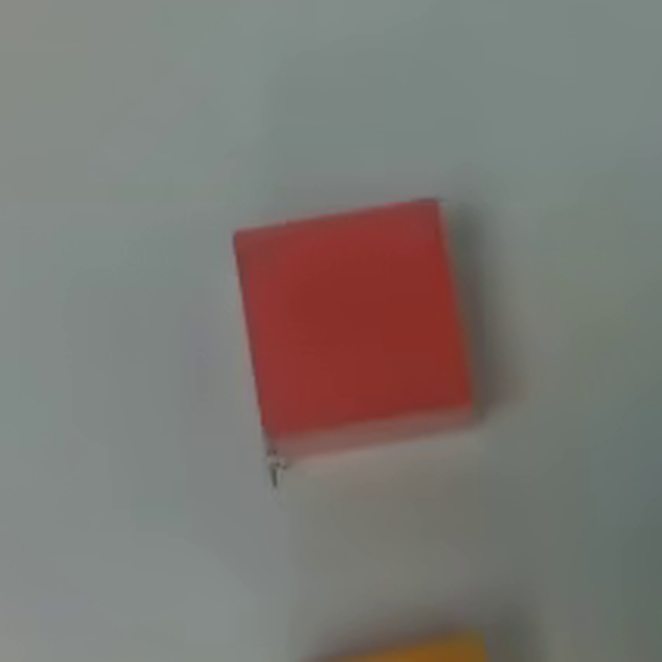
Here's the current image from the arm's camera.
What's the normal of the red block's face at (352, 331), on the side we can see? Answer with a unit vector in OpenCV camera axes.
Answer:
(-0.04, -0.28, -0.96)
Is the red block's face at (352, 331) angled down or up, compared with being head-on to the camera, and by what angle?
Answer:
up by 16°
